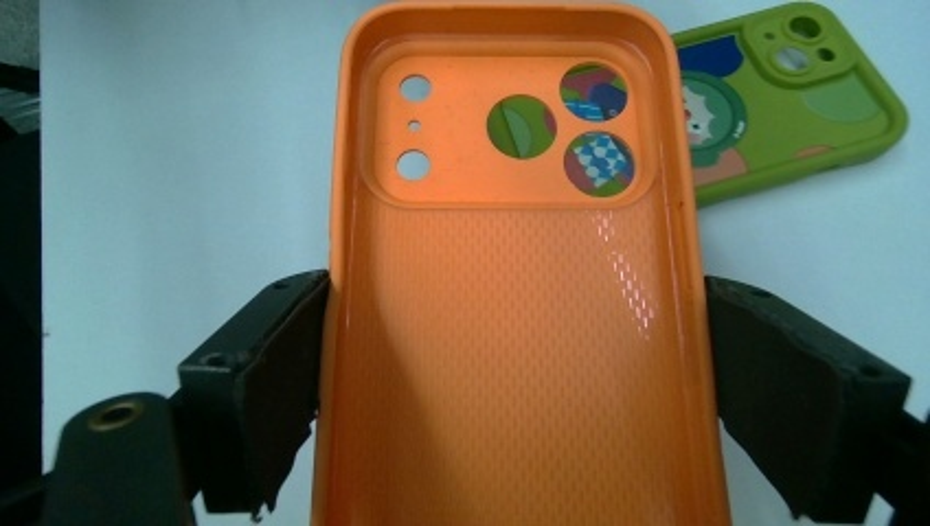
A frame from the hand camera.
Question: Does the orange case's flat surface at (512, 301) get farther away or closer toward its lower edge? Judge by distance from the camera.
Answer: Closer

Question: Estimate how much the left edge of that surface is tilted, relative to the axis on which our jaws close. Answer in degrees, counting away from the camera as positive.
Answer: 1

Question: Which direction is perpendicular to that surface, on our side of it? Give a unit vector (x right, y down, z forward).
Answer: x=-0.01, y=-0.23, z=-0.97

